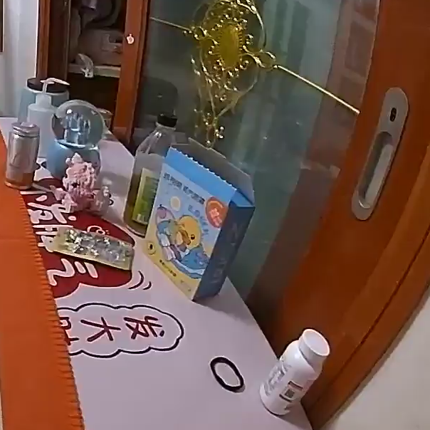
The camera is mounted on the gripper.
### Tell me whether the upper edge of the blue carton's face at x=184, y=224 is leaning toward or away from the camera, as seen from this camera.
Toward the camera

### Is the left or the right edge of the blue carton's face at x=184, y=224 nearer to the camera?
The right edge

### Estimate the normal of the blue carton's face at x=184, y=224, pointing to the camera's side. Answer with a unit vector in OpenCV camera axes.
[-0.61, 0.10, -0.79]

